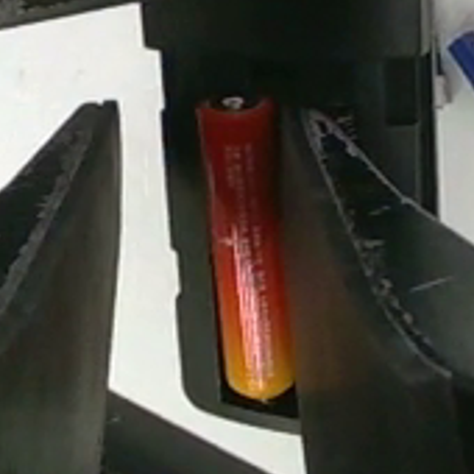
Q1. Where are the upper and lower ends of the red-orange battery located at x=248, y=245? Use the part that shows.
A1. x=234, y=96 and x=263, y=402

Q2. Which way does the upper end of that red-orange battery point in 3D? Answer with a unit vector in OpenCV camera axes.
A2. [-0.09, -0.91, -0.41]

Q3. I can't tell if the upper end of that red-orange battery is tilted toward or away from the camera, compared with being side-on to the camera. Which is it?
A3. toward

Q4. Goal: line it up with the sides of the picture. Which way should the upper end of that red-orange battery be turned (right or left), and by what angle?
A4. turn it right by 5°

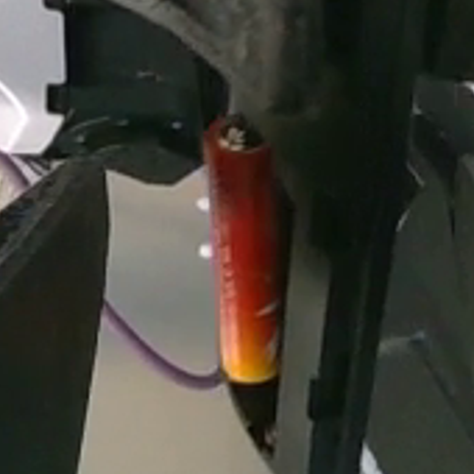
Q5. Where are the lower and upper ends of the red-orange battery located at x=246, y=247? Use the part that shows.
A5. x=253, y=383 and x=240, y=115

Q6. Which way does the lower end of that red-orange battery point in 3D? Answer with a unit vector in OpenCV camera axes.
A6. [0.05, 0.78, 0.62]

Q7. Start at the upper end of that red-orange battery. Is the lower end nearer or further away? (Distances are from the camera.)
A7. further away

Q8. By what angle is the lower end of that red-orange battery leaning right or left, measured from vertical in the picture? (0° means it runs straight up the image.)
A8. right by 3°

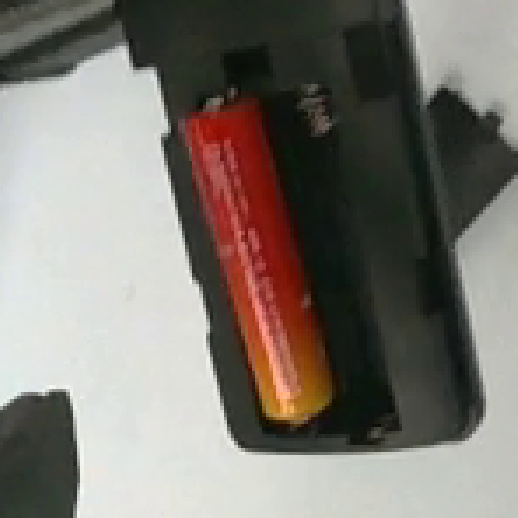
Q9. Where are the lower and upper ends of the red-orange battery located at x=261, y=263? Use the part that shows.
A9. x=304, y=423 and x=219, y=103

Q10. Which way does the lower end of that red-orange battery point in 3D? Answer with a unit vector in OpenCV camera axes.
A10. [0.25, 0.96, 0.15]

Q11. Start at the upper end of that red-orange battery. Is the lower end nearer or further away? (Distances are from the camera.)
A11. further away

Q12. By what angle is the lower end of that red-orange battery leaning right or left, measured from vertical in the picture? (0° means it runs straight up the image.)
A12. right by 15°

